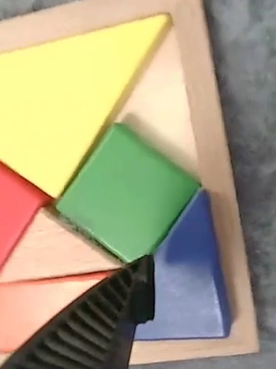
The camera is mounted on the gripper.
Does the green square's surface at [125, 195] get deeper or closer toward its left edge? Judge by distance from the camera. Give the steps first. Normal (right, down, forward): x=-0.25, y=0.13, z=-0.96
Result: Deeper.
